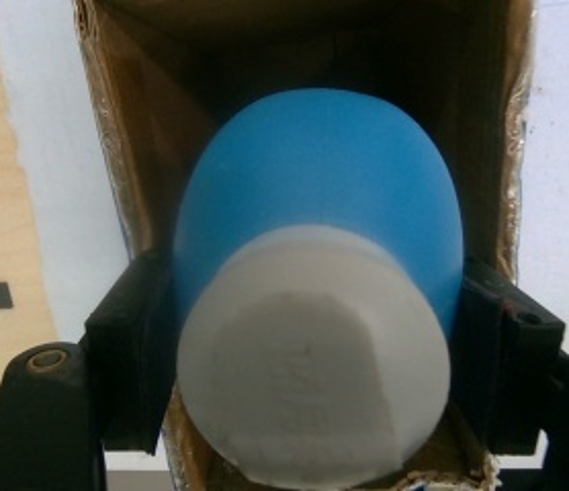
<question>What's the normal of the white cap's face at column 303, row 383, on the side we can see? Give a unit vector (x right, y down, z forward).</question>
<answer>x=-0.05, y=0.21, z=-0.98</answer>
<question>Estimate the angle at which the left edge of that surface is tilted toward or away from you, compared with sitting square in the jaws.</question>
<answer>6 deg away</answer>
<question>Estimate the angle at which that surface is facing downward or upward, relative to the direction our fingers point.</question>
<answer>6 deg up</answer>
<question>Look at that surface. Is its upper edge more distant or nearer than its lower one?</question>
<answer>nearer</answer>
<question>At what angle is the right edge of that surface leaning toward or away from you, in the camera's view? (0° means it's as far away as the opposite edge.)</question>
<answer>1 deg toward</answer>
